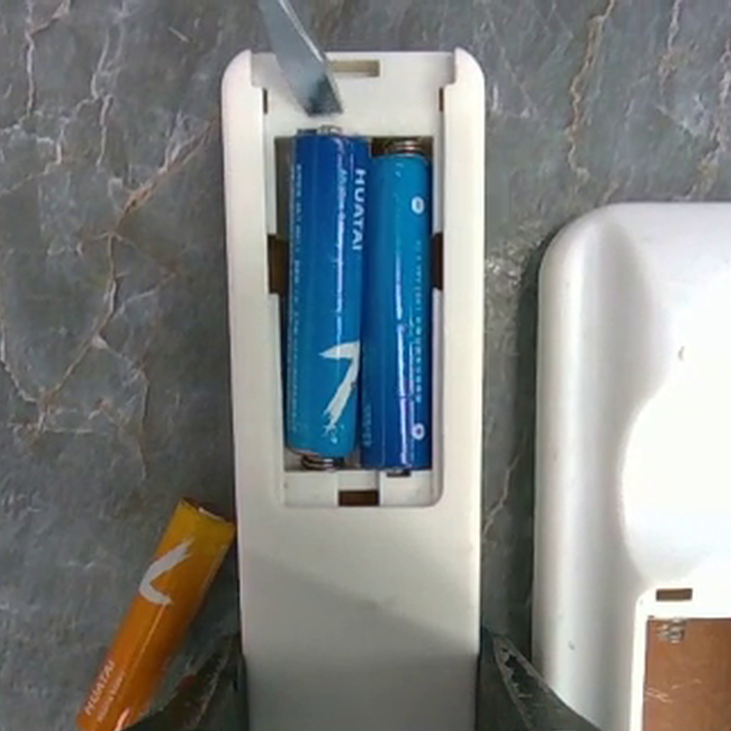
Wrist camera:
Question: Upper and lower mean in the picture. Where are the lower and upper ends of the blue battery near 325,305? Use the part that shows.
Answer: 320,466 and 331,130

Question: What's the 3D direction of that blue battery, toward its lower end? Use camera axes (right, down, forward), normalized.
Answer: (-0.04, 1.00, -0.04)

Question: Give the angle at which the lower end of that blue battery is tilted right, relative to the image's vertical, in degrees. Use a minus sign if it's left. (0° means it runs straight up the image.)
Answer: -2

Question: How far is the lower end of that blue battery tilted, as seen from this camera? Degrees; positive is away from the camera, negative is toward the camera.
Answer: -6

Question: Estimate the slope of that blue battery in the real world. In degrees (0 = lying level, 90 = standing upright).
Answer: 2°.

